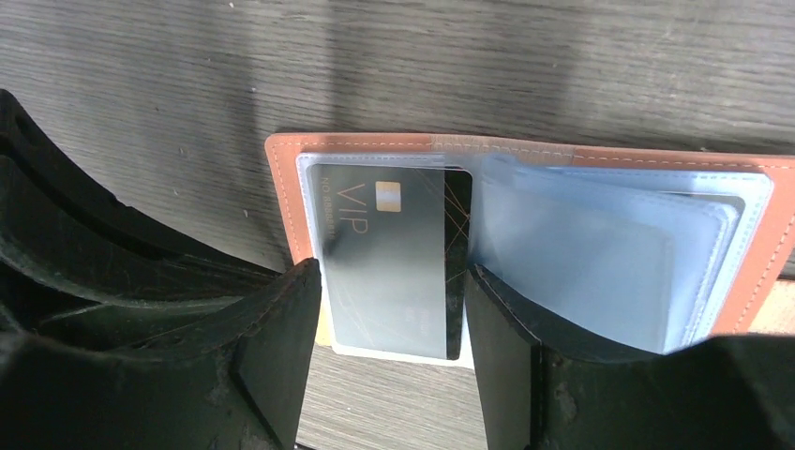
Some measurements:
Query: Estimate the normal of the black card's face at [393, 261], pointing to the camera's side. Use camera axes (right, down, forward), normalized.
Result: x=-0.25, y=0.48, z=-0.84
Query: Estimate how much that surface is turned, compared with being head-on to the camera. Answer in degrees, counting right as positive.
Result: -18
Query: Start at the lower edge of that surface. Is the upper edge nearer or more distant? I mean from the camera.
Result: Nearer.
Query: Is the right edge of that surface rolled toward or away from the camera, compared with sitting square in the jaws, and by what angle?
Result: 14° toward.
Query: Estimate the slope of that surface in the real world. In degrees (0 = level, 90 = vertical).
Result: 2°.
